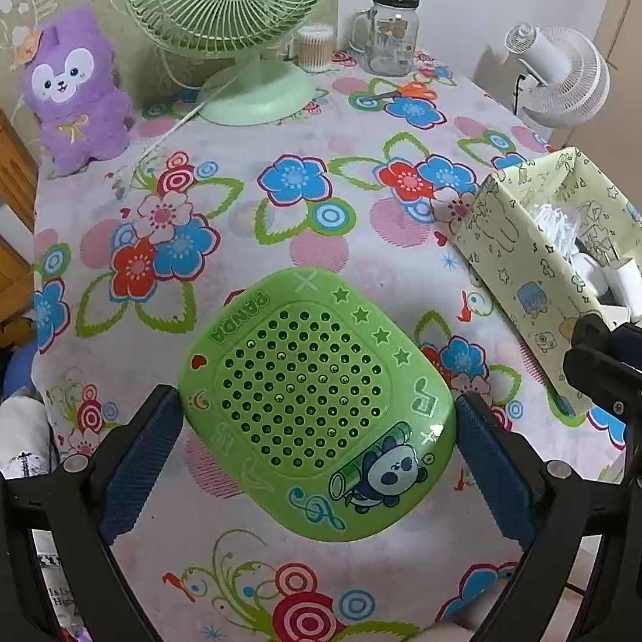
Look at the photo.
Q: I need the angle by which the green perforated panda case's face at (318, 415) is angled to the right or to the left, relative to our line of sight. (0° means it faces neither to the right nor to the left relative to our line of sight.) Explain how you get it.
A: Normal (right, down, forward): [0.00, -0.23, -0.97]
Result: 0°
